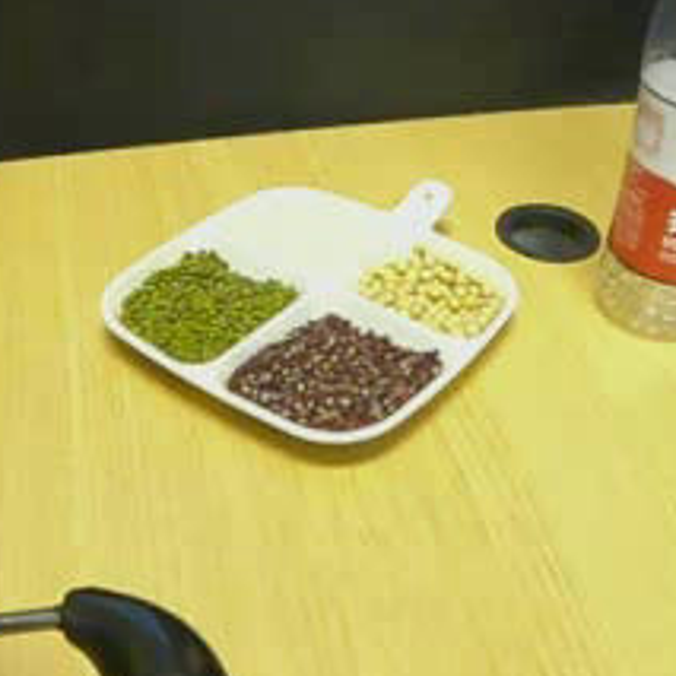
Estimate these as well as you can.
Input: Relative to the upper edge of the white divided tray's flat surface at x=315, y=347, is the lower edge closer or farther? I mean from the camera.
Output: Closer.
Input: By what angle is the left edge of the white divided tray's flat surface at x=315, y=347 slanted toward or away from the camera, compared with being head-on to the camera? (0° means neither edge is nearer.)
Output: Toward the camera by 3 degrees.
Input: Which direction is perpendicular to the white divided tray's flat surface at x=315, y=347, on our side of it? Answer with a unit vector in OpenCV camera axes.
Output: [0.05, -0.74, -0.67]
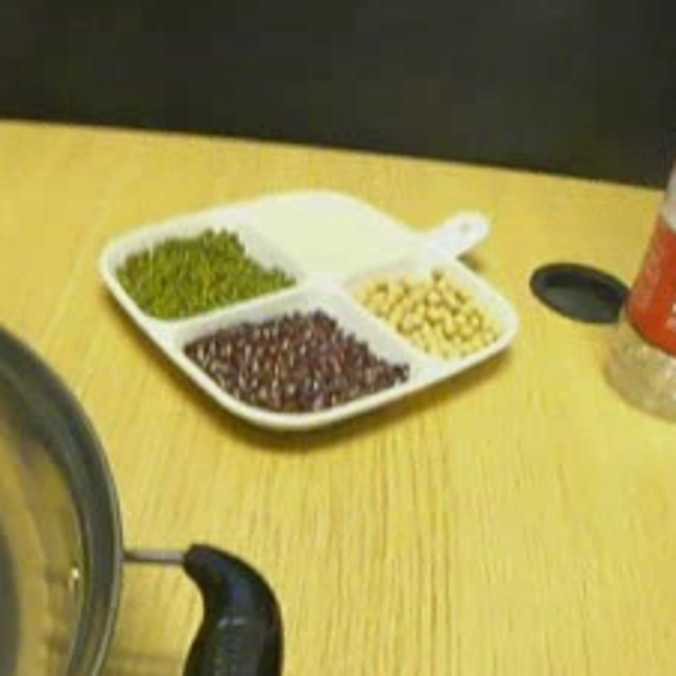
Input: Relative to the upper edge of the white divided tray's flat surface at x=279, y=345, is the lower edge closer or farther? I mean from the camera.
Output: Closer.
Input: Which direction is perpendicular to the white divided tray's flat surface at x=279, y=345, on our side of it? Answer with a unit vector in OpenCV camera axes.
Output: [0.12, -0.77, -0.62]
